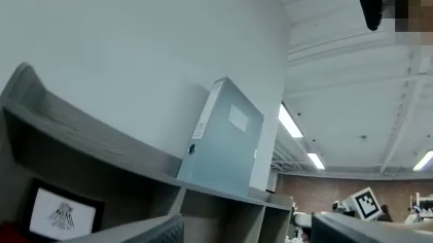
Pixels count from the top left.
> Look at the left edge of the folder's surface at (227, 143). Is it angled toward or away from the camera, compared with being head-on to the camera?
Toward the camera
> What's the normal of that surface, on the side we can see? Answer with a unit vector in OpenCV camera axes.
x=0.66, y=-0.11, z=-0.74
